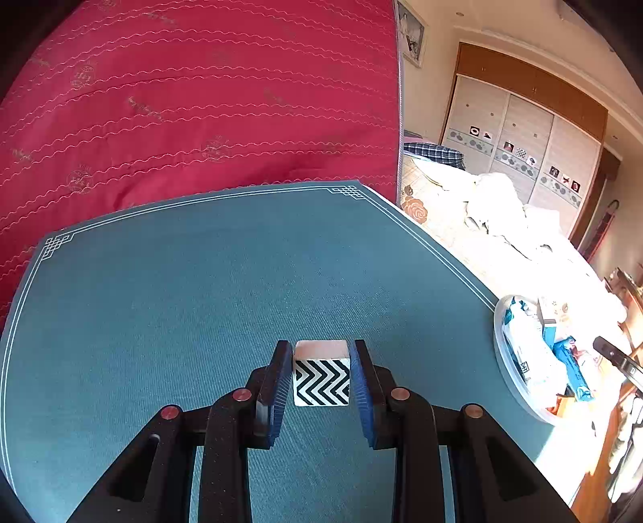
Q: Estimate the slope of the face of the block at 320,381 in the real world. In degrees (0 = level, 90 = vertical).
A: 59°.
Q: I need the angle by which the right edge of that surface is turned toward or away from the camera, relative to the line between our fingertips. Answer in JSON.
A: {"direction": "none", "degrees": 0}
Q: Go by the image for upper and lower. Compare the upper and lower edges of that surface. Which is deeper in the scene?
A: Lower.
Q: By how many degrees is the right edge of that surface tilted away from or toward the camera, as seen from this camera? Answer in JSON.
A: {"direction": "toward", "degrees": 1}
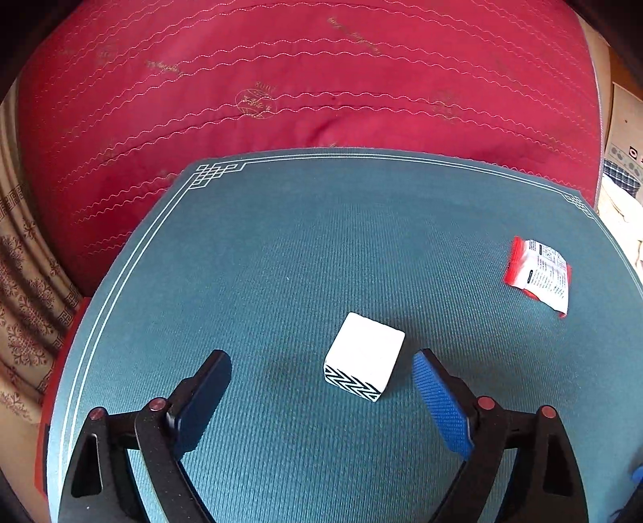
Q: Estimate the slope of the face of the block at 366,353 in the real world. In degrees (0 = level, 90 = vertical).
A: 1°.
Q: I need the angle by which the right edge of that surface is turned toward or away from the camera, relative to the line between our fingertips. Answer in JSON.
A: {"direction": "toward", "degrees": 4}
